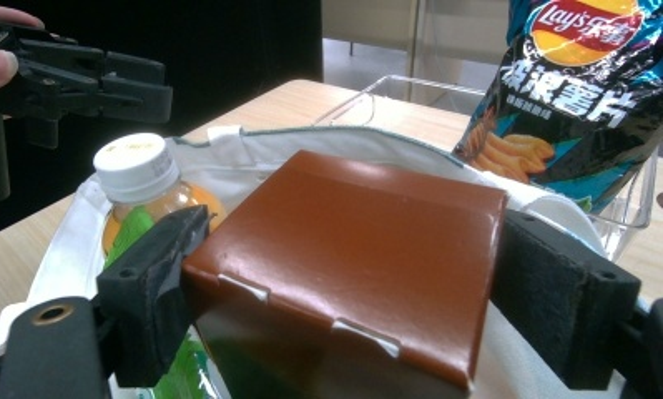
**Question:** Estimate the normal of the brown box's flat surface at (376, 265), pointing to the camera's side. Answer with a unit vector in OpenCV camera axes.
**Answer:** [-0.07, -0.77, -0.63]

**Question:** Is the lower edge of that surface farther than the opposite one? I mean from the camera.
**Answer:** No

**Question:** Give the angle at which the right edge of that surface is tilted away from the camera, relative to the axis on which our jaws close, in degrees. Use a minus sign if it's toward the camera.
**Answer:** -7

